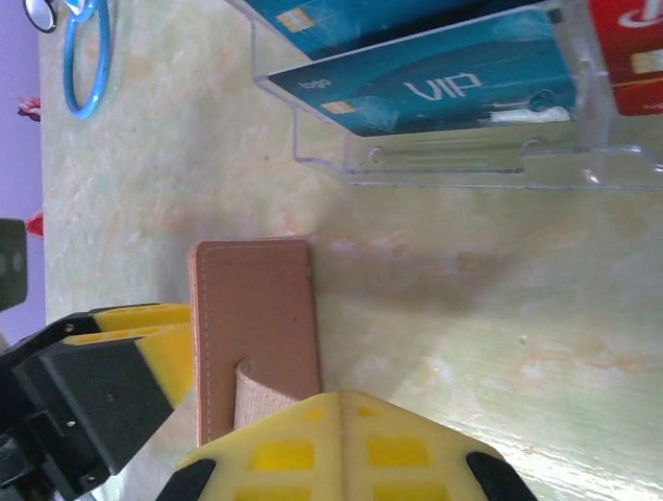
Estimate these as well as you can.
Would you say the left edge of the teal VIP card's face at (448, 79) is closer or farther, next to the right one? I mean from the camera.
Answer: farther
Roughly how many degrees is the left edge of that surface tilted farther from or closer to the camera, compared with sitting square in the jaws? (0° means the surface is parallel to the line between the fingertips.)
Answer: 13° farther
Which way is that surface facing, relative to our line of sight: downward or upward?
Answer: down
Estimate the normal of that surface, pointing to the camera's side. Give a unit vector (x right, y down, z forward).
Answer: x=-0.21, y=0.98, z=-0.04
